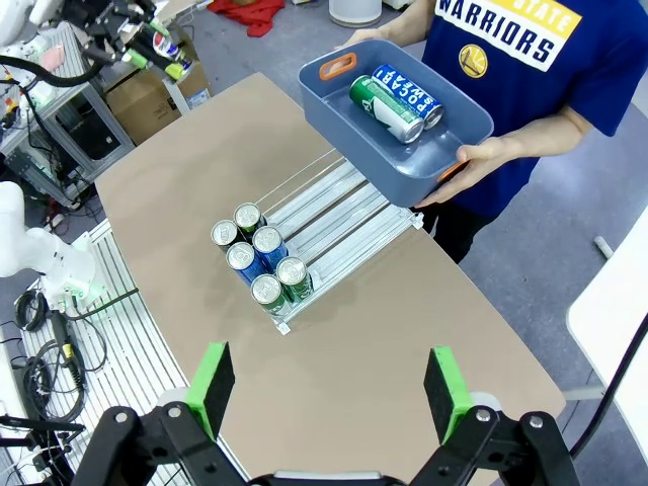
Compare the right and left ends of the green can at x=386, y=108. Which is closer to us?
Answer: Right.
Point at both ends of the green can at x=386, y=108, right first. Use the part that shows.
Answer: x=417, y=136 and x=354, y=81
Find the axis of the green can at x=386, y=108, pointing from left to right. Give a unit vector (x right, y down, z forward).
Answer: x=0.60, y=0.73, z=-0.33
